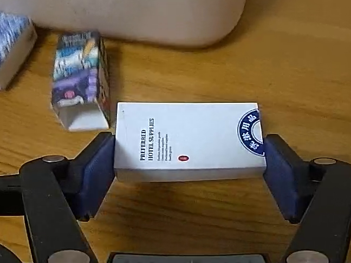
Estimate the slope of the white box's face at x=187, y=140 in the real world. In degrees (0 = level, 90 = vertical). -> 3 degrees
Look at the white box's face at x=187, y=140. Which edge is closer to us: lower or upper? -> lower
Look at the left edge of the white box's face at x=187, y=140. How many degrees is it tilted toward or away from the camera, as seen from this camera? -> away by 1 degree
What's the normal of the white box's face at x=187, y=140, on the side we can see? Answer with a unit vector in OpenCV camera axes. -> x=-0.04, y=-0.49, z=-0.87
